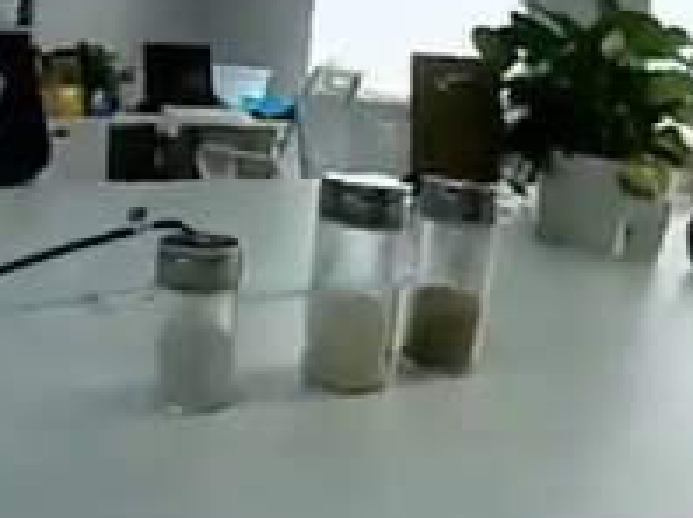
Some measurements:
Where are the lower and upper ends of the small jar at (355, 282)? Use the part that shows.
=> (339, 389) and (368, 174)
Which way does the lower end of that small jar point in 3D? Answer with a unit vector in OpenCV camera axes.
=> x=-0.12, y=0.97, z=0.23
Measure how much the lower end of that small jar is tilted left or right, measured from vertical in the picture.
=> left by 7 degrees
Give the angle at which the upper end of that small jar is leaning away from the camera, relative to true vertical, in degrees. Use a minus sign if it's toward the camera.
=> 0
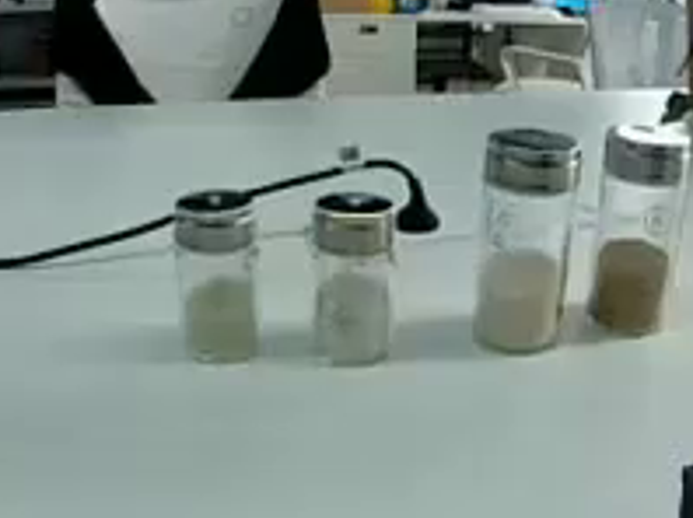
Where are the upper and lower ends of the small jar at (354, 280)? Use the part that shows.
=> (356, 193) and (352, 366)
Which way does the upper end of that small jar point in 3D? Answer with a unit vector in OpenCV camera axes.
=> x=0.02, y=-0.93, z=-0.36
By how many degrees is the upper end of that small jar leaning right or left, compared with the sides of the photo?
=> right by 1 degree
